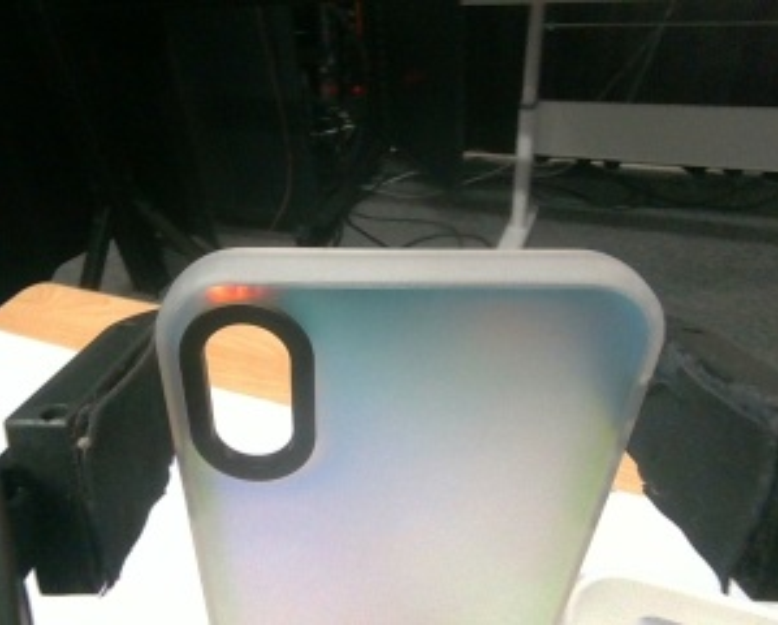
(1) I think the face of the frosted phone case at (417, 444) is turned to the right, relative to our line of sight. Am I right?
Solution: yep
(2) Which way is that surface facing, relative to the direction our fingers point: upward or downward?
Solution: downward
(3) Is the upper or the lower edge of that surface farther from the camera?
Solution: the lower edge
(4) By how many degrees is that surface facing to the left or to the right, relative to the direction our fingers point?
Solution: to the right by 1°
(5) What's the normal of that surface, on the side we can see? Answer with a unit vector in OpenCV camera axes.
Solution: x=0.10, y=0.44, z=-0.89
